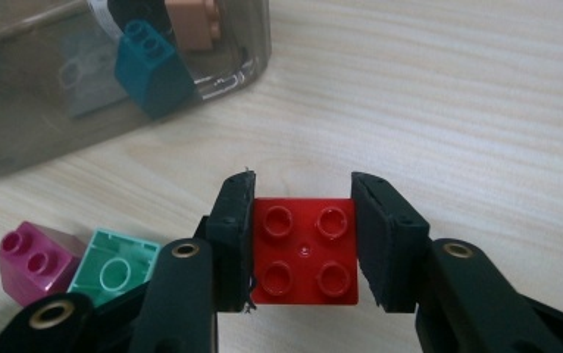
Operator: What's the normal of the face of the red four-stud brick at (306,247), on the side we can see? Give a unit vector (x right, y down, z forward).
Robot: x=0.02, y=-0.20, z=-0.98
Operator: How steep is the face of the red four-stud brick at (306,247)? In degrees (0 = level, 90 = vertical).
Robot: 13°
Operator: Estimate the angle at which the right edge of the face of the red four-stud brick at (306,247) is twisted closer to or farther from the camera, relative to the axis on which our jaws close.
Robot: 0°
